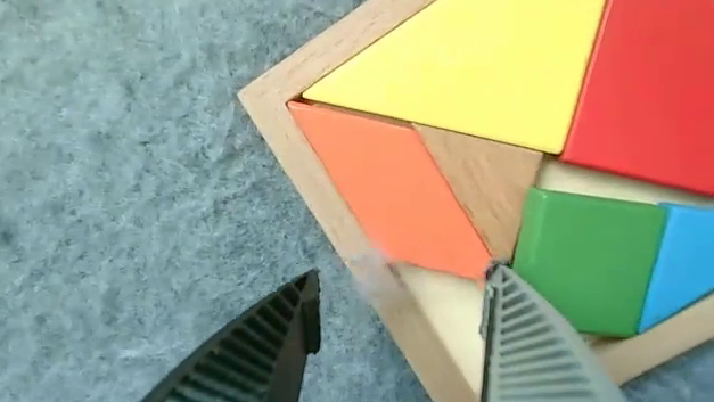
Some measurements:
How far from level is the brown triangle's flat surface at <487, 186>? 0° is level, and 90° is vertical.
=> 1 degree
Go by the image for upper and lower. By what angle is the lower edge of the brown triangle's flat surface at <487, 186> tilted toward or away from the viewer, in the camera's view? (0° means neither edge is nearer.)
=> away by 6 degrees
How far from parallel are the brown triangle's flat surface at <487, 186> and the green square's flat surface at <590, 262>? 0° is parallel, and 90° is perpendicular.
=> 9 degrees
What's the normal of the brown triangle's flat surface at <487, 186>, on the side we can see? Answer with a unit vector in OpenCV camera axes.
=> (-0.10, 0.13, -0.99)
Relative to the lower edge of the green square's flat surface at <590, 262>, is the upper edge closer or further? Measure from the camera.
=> closer
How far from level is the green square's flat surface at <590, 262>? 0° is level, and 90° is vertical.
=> 9 degrees
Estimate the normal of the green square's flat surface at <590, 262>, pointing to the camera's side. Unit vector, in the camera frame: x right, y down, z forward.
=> (0.05, 0.15, -0.99)
